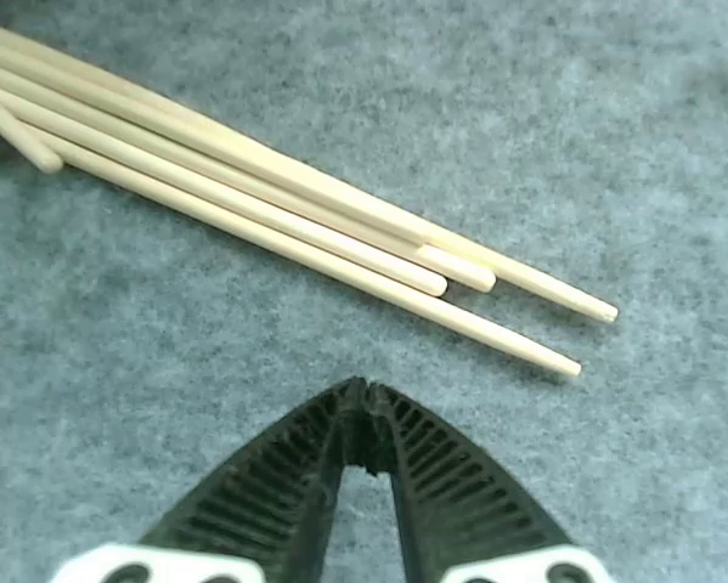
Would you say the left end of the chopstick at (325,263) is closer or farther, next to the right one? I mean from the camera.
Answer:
Farther
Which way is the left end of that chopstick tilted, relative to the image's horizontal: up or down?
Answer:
Up
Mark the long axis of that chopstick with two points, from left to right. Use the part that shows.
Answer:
(27,135) and (579,372)
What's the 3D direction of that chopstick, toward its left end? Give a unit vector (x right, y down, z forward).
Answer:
(-0.91, -0.39, 0.11)
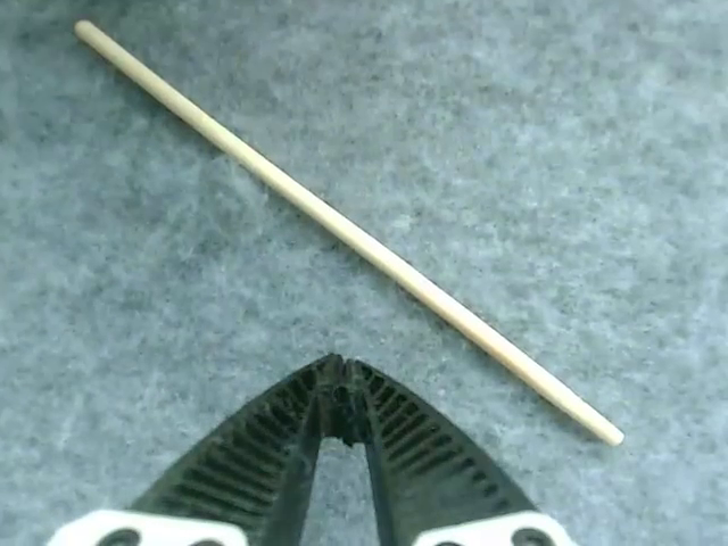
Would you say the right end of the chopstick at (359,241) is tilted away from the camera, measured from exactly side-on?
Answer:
No
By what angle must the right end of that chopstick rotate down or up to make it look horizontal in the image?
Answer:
Turn it up by 37 degrees
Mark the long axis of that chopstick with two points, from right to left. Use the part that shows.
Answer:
(622,441) and (75,25)
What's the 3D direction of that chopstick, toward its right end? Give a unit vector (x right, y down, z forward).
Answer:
(0.78, 0.60, -0.15)
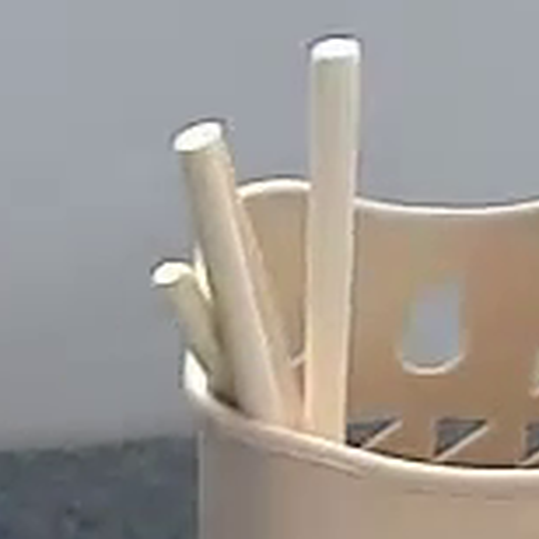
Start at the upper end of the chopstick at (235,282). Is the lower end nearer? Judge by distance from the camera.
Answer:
No
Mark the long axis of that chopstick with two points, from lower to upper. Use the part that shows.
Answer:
(273,432) and (196,124)
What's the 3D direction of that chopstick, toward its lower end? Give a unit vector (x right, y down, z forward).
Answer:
(0.23, 0.87, 0.44)
